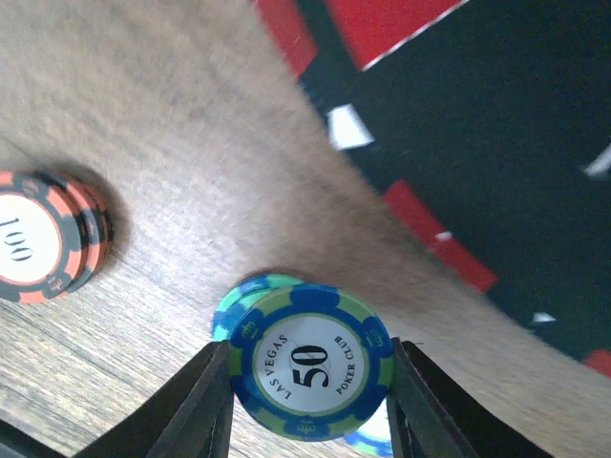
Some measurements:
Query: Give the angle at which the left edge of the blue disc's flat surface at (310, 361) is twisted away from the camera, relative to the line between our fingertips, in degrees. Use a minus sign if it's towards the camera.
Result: 0
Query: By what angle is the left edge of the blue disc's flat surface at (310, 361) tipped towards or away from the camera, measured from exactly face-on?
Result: 0°
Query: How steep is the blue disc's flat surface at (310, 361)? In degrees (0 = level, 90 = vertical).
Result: 12°
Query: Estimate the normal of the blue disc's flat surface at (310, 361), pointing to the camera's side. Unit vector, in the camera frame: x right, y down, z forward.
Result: x=-0.01, y=0.00, z=-1.00
